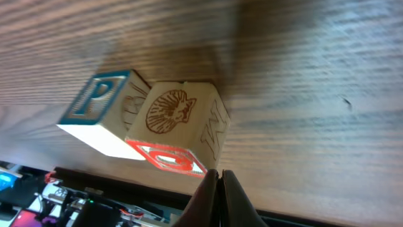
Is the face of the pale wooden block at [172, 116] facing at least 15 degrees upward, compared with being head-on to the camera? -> Yes.
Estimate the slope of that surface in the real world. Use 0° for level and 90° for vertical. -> 88 degrees.
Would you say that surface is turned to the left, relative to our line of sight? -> Yes.
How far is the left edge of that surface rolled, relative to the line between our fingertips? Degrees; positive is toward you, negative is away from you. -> -13
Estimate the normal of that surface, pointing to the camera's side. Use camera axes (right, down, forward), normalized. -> (-0.29, -0.59, -0.76)
